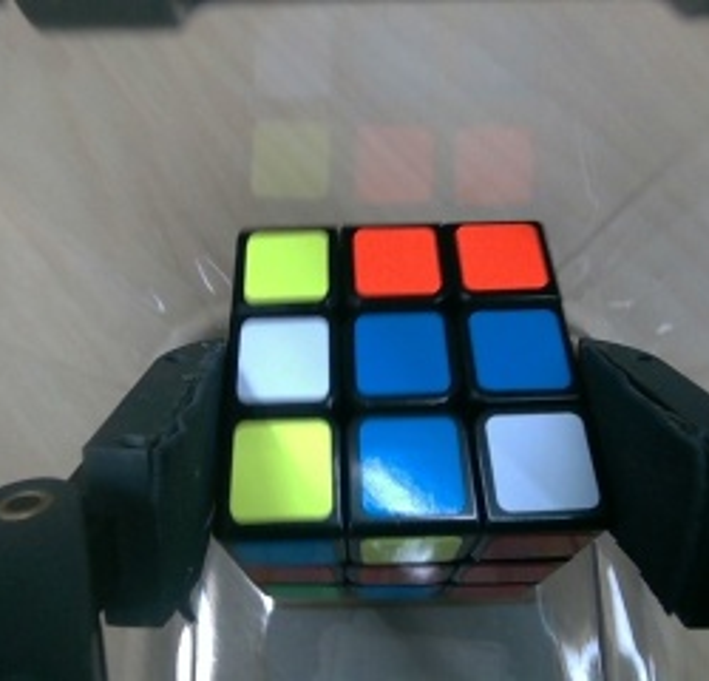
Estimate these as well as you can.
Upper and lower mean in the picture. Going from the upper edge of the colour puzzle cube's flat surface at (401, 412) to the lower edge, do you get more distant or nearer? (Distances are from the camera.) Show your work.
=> Normal (right, down, forward): [-0.01, -0.44, -0.90]
Result: Nearer.
